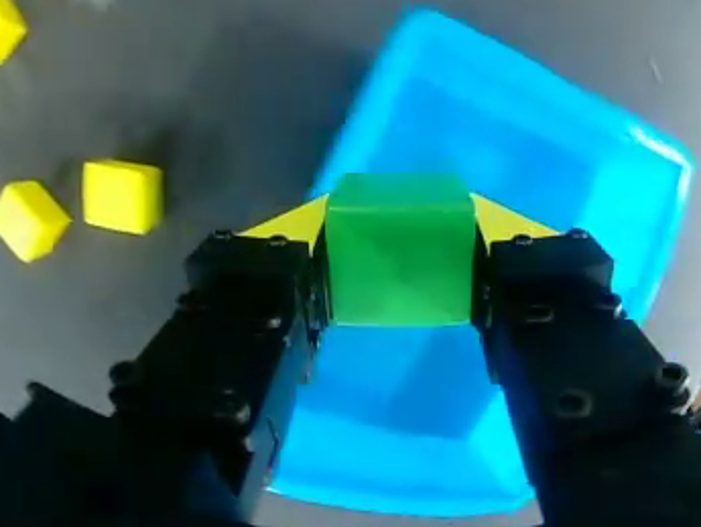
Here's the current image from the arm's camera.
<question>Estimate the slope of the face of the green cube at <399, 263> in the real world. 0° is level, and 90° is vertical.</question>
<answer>13 deg</answer>
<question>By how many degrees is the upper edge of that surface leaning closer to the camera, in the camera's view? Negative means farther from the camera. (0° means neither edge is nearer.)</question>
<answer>20</answer>
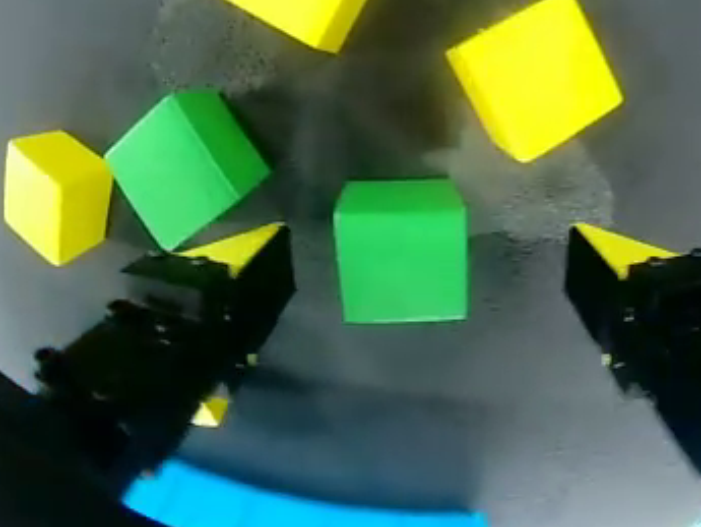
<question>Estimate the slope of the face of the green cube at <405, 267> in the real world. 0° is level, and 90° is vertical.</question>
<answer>3 deg</answer>
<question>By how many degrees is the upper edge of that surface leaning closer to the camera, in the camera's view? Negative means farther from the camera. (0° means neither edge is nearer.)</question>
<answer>26</answer>
